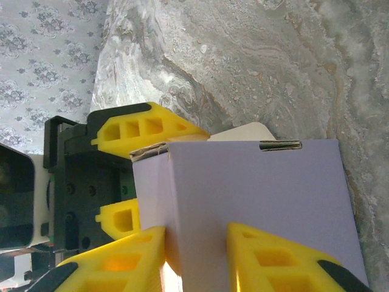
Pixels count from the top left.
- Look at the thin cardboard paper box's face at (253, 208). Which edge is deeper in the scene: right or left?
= right
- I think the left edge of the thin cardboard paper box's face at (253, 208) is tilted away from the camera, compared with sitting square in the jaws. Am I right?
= no
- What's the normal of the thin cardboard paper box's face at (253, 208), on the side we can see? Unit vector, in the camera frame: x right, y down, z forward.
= x=0.58, y=-0.18, z=-0.80
